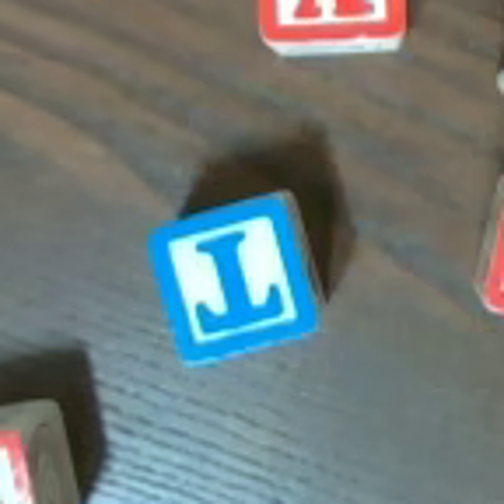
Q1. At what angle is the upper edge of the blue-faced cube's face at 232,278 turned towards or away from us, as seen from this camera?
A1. Towards us by 7°

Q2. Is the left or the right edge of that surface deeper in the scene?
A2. The left edge

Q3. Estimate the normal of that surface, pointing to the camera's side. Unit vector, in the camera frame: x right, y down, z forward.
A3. [-0.13, 0.09, -0.99]

